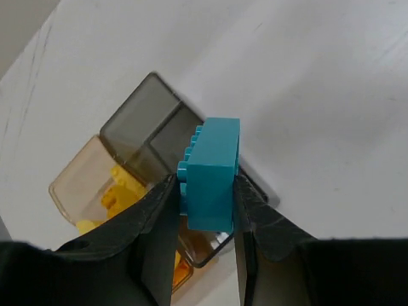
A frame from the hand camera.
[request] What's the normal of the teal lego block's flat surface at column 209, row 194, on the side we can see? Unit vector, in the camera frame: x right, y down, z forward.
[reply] [-0.10, 0.43, -0.90]
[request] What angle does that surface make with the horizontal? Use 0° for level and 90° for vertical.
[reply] 38°.
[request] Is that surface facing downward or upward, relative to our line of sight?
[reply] Down.
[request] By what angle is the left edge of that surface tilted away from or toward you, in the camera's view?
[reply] 6° away.
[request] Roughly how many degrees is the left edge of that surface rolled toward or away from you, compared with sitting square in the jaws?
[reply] 4° away.
